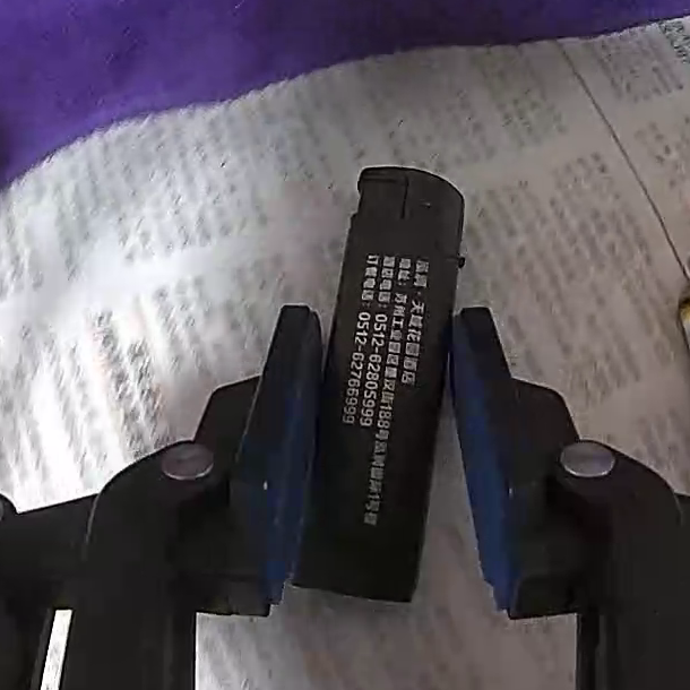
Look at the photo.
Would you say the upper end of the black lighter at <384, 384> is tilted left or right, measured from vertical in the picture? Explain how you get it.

Ends: upper <414, 169>; lower <353, 596>
Result: Right.

